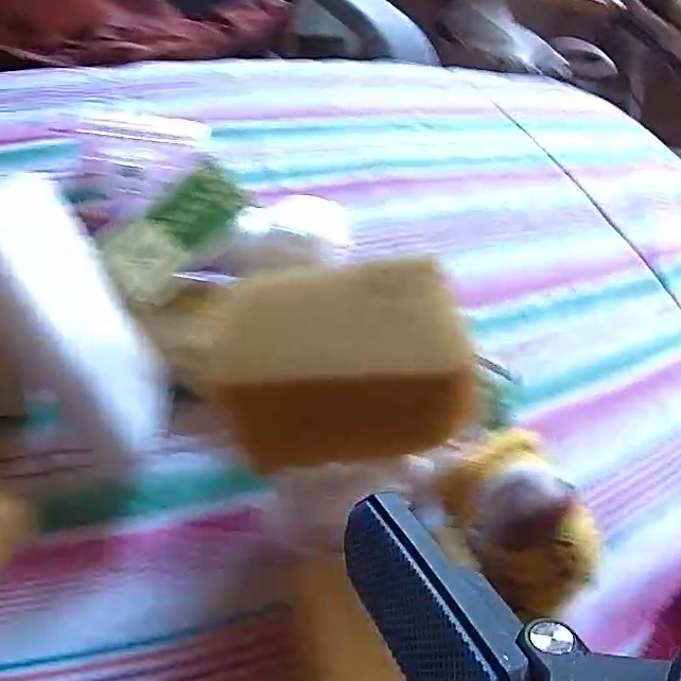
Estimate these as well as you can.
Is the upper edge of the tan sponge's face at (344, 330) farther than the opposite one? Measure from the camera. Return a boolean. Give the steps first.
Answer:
Normal (right, down, forward): [0.07, -0.56, -0.83]
Result: true
